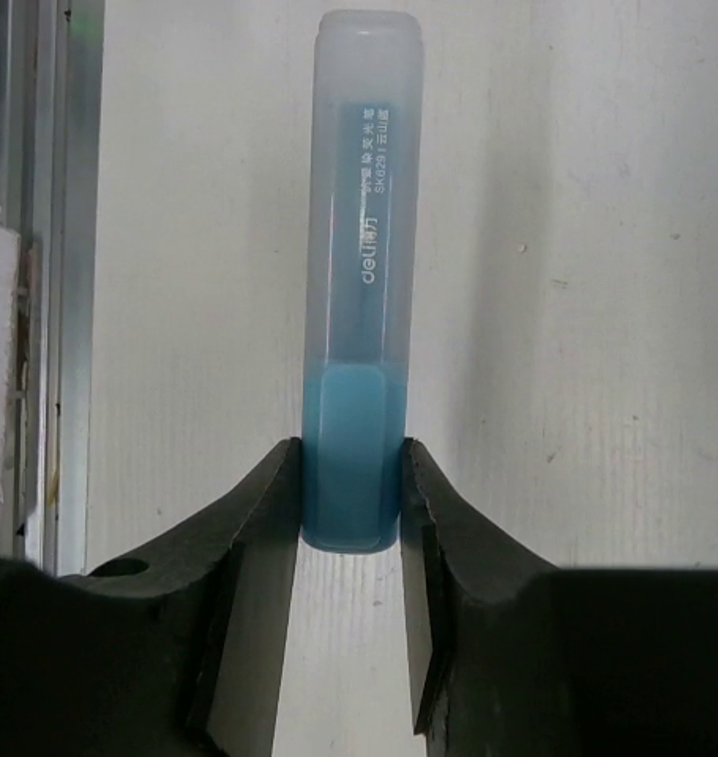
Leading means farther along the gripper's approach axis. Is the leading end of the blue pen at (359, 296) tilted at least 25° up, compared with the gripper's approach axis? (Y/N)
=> Y
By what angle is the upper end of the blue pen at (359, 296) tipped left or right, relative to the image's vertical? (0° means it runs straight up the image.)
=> 2° right
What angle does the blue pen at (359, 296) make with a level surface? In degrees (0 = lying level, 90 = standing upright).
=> 5°
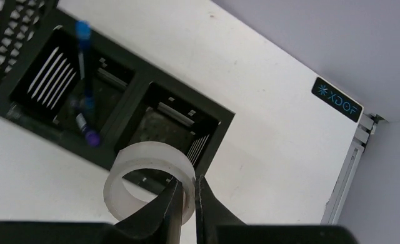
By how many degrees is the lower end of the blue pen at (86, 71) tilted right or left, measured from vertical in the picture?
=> 5° right
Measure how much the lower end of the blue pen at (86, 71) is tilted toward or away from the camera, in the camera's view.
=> 46° away
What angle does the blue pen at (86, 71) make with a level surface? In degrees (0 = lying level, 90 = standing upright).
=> 64°
